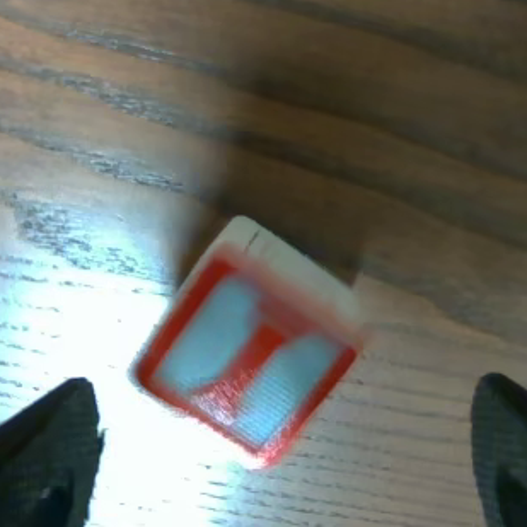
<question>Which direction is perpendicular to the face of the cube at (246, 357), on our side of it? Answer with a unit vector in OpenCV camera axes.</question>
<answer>[-0.05, 0.02, -1.00]</answer>
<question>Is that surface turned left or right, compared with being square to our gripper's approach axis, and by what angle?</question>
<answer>Left by 1 degree</answer>
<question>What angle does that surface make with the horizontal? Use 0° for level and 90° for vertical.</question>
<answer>16 degrees</answer>
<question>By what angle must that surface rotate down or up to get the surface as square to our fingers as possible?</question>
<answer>Turn it down by 28 degrees</answer>
